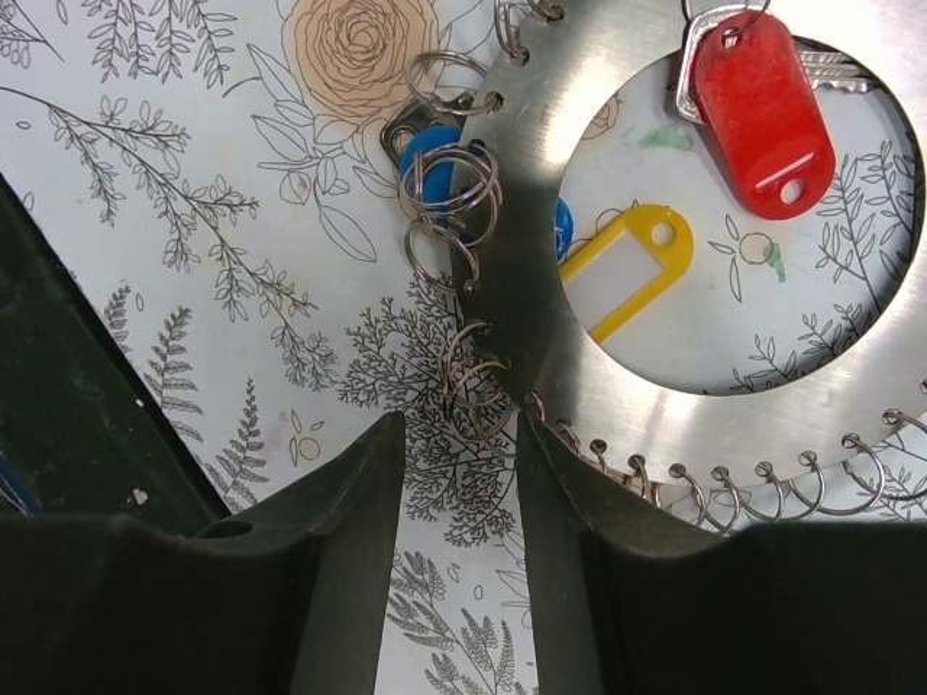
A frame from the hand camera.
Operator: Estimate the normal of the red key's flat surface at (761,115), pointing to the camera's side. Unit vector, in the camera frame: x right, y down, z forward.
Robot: (-0.09, 0.37, -0.92)
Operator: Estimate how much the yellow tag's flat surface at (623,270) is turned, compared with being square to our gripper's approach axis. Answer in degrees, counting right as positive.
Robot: -10
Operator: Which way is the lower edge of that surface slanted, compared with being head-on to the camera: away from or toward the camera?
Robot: away from the camera
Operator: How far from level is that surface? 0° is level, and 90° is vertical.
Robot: 1°
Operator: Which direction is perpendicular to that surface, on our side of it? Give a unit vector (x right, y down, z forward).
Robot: (-0.15, 0.28, -0.95)
